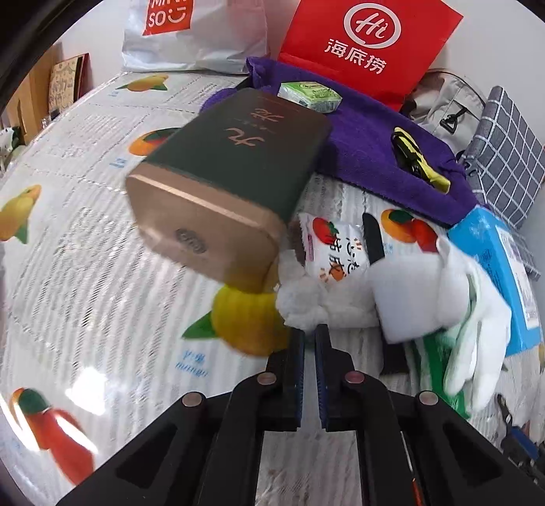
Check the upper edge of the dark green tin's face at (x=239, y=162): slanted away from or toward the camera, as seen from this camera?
Away from the camera.
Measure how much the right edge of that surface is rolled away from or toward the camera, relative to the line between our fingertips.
20 deg away from the camera.
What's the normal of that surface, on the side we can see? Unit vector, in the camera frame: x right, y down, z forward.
(0.23, -0.48, -0.85)
